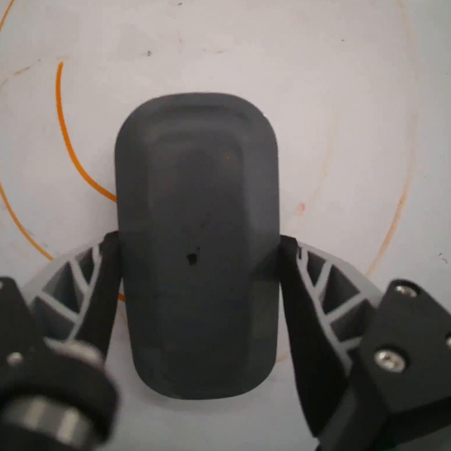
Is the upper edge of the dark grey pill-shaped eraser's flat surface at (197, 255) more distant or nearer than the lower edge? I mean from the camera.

nearer

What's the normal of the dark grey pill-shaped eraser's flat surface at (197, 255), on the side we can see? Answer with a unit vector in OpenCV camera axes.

[0.09, 0.27, -0.96]

